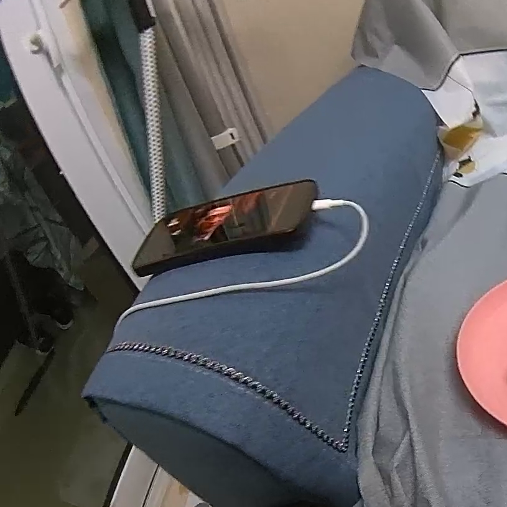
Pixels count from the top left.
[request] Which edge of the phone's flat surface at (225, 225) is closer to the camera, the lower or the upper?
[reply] the lower edge
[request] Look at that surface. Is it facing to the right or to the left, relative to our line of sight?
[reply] to the left
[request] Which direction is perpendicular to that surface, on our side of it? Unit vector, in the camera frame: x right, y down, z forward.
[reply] [-0.37, -0.75, -0.55]
